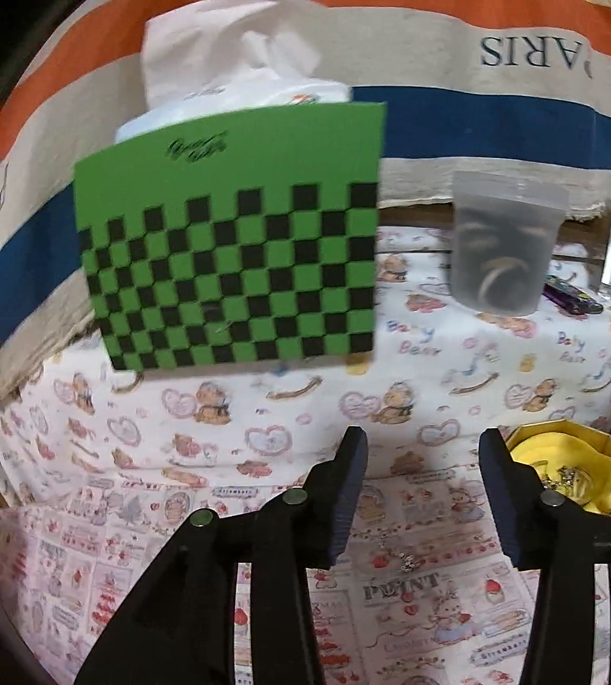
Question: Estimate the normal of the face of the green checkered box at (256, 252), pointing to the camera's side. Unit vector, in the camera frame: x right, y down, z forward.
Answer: x=-0.02, y=0.50, z=-0.86

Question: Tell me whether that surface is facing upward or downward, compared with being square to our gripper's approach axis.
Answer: Down

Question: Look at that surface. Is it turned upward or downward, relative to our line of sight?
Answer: Down

